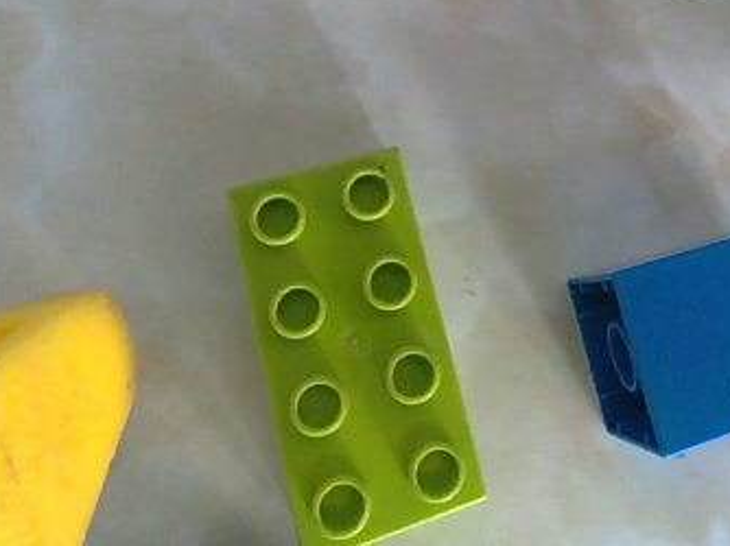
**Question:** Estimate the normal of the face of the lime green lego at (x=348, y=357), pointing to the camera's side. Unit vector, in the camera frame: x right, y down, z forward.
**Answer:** x=0.01, y=-0.07, z=-1.00

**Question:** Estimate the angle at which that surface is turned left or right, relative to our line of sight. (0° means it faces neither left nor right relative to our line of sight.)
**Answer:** 0 deg

